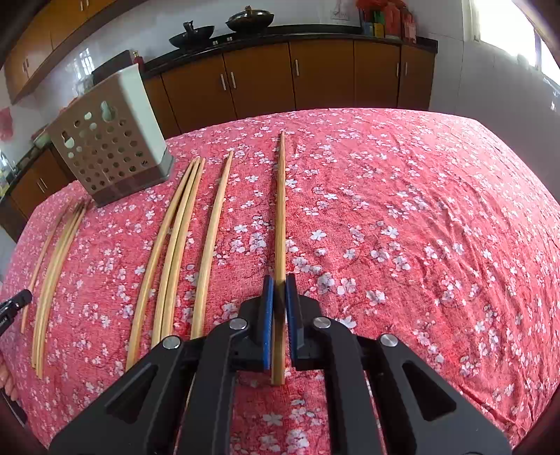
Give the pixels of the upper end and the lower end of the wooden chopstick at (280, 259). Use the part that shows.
(281, 131) and (278, 385)
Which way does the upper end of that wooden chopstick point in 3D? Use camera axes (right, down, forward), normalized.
[0.01, -0.76, 0.65]
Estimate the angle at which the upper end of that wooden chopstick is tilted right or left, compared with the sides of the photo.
right by 1 degree
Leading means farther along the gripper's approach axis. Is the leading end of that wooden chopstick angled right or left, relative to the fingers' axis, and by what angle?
right by 1 degree
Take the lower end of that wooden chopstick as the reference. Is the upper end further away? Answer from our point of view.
yes
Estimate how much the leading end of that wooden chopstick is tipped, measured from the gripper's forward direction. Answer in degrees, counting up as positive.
35
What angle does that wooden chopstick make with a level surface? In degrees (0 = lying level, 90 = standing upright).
0 degrees
